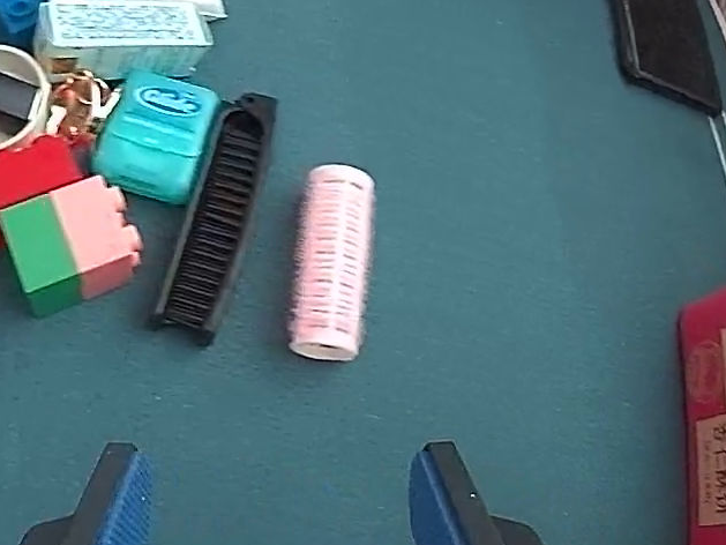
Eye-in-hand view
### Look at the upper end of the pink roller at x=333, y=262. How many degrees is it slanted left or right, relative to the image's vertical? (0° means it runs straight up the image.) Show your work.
Ends: upper x=339, y=165; lower x=325, y=360
Result: right by 4°

